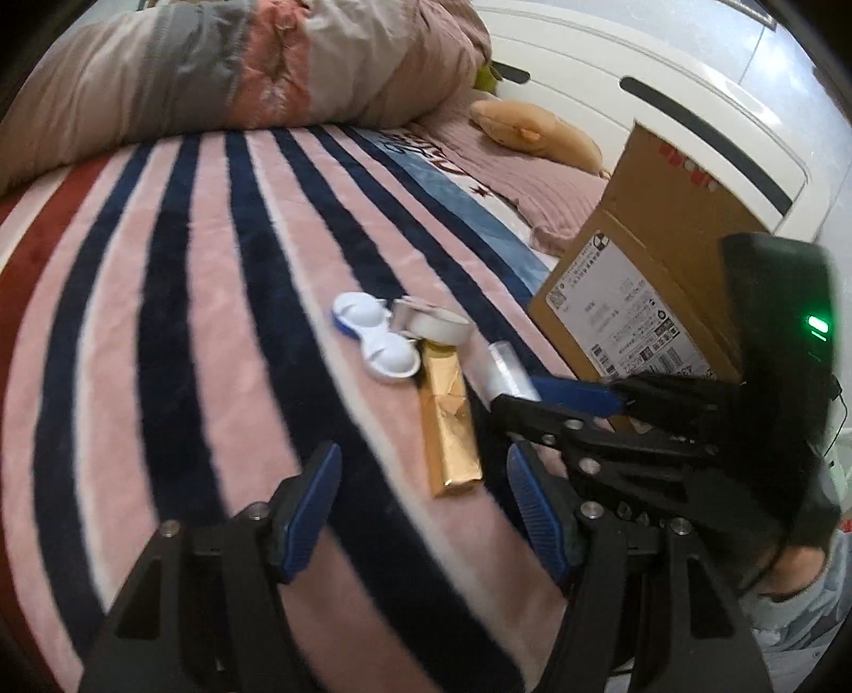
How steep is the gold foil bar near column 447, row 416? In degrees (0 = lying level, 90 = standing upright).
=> 2°
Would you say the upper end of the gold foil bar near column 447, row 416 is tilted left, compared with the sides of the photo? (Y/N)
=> Y
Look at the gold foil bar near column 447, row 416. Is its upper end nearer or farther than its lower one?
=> Farther
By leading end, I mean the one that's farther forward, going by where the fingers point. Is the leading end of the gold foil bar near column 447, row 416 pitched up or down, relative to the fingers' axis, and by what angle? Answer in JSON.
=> {"direction": "up", "degrees": 38}
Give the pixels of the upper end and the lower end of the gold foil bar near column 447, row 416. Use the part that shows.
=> column 435, row 339 and column 458, row 493
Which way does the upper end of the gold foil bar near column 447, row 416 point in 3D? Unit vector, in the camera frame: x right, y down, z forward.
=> [-0.10, -0.77, 0.63]
